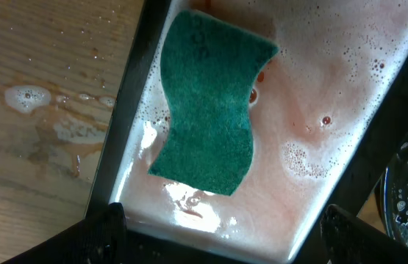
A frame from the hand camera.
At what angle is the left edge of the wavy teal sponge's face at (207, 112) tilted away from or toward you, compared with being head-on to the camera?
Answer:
5° away.
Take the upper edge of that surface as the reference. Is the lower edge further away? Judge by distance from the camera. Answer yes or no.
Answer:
Yes.
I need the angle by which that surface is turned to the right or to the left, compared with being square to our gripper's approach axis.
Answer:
1° left.
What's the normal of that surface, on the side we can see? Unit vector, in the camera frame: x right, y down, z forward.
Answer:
x=-0.11, y=0.30, z=-0.95
